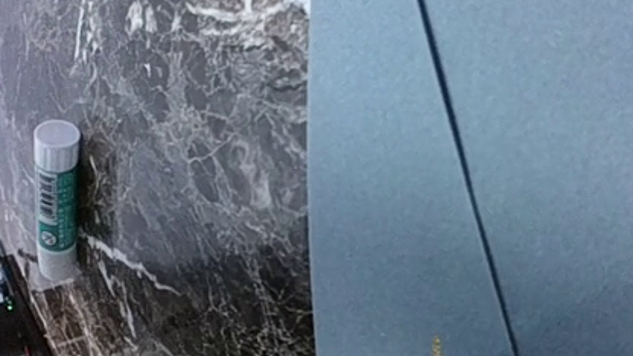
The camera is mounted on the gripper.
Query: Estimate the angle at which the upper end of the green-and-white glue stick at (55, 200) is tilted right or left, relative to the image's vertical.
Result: left by 1 degree
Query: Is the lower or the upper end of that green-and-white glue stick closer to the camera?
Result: upper
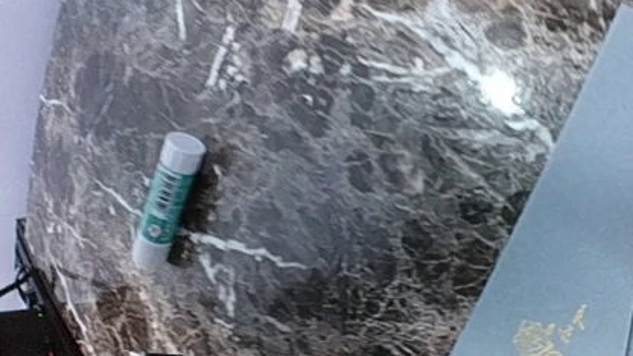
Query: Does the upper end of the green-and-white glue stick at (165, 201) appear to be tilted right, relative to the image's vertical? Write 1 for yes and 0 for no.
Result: 1
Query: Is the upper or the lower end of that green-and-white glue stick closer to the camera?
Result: upper
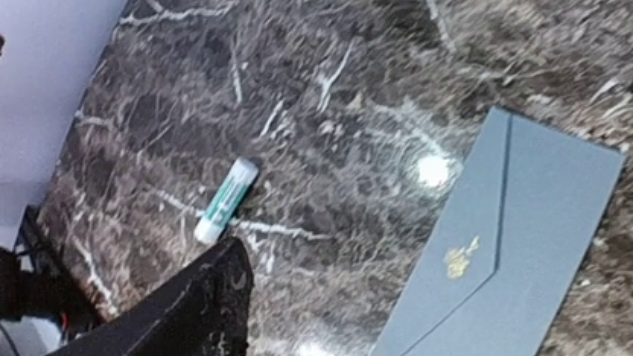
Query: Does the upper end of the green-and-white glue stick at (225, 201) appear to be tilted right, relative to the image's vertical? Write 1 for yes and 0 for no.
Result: 1
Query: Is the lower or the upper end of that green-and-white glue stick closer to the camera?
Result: upper
